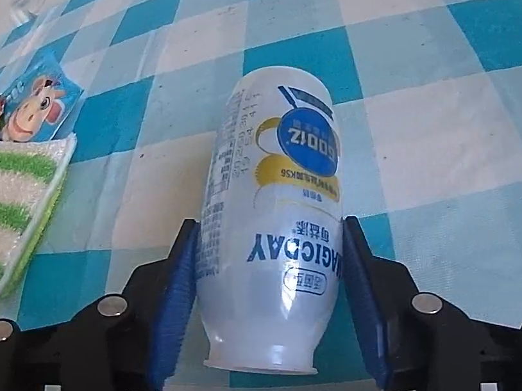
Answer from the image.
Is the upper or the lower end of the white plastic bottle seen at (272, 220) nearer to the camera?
Lower

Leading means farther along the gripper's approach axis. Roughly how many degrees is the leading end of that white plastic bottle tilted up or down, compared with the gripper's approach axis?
44° up

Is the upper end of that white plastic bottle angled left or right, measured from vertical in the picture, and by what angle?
4° right

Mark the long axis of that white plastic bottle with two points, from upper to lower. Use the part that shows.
(282, 66) and (261, 372)

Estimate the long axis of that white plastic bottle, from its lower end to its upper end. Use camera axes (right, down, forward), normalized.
x=0.08, y=-0.92, z=0.38

